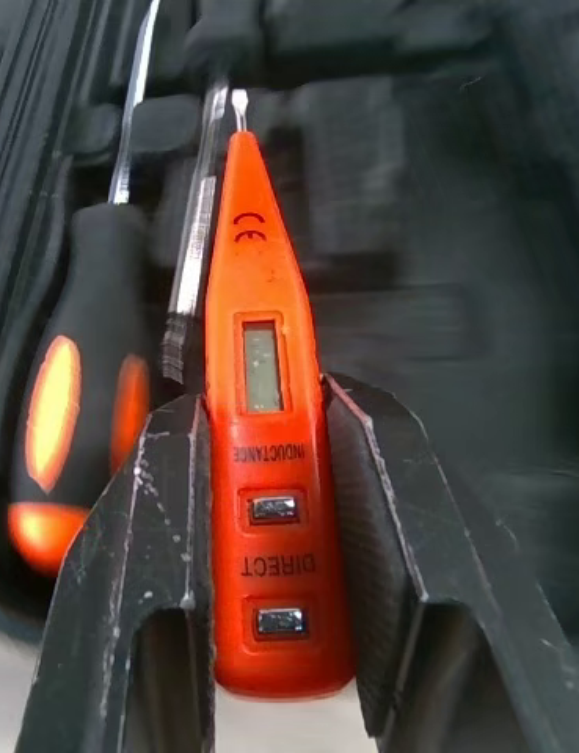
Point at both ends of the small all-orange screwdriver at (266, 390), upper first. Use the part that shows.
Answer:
(245, 90) and (286, 697)
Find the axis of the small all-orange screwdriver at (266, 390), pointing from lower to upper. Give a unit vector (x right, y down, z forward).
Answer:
(-0.08, -0.84, 0.53)
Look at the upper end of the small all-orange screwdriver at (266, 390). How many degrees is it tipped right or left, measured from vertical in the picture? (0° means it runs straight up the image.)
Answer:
4° left.
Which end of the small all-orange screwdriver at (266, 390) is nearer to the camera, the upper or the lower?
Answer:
Lower.
